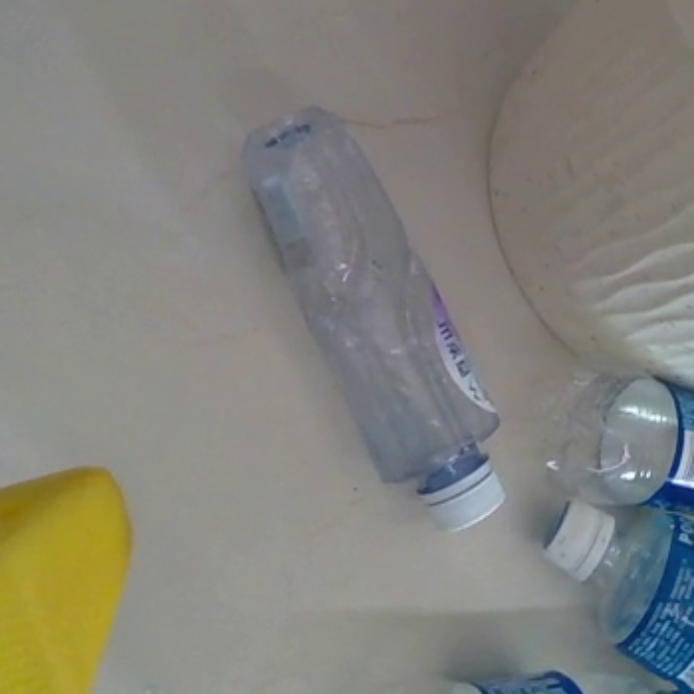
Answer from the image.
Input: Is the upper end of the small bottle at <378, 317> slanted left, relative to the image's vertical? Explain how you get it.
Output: Ends: upper <280, 119>; lower <479, 521>
Result: yes
